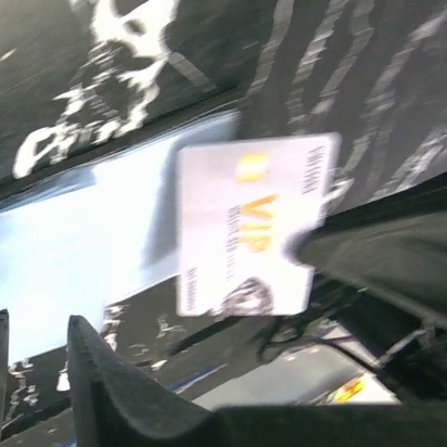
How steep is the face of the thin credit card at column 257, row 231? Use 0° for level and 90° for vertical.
37°.

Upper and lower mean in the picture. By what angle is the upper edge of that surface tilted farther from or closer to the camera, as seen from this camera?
36° closer to the camera.

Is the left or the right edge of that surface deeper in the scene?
The right edge.

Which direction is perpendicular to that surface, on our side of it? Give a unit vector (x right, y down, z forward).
x=0.11, y=0.57, z=-0.81

